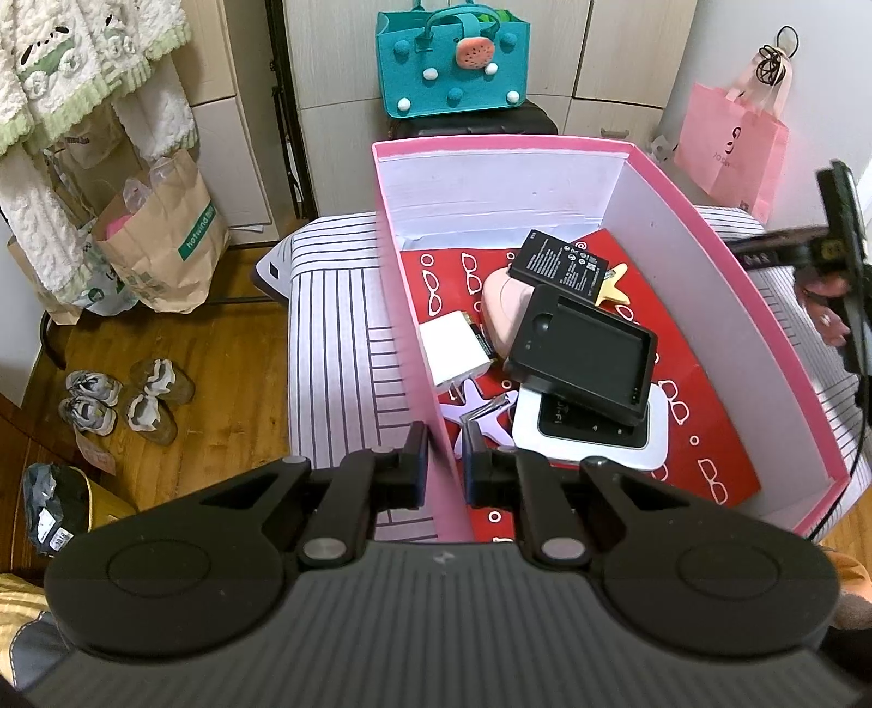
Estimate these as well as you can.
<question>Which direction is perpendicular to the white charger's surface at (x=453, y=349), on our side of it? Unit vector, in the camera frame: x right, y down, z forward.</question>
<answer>(0.09, -0.47, -0.88)</answer>
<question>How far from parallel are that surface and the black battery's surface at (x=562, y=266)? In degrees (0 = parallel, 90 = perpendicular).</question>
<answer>4°</answer>
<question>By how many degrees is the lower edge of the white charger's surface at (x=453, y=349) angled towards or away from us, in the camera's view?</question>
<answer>Towards by 29°</answer>
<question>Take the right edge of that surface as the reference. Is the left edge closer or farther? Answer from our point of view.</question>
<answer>Closer</answer>
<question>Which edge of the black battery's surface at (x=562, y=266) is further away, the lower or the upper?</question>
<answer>Upper</answer>
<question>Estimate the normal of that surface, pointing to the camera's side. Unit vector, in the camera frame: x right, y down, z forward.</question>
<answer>(0.03, -0.49, -0.87)</answer>
